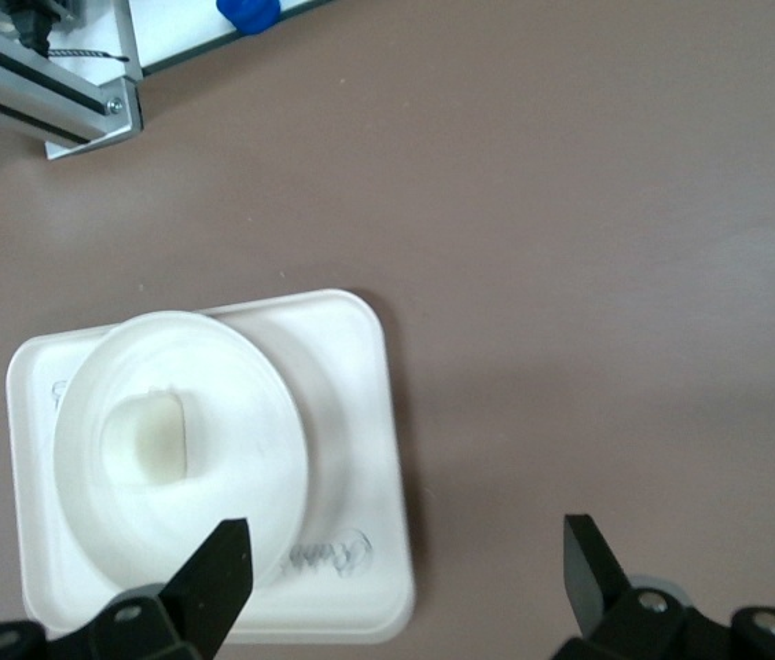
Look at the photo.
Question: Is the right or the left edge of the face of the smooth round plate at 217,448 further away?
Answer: Left.

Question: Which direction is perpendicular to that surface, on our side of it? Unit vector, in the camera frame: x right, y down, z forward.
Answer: [-0.34, -0.01, -0.94]

